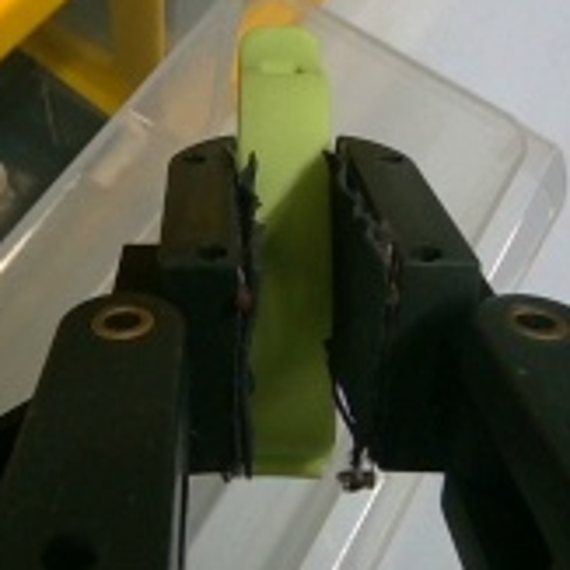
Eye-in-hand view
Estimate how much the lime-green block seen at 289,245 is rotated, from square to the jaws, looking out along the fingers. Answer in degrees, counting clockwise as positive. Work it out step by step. Ends: upper 282,28; lower 295,473
Axis, lower to upper (right, down, forward): [-0.02, -0.99, 0.13]
Fingers: [-0.09, -0.43, 0.90]
Result: 0
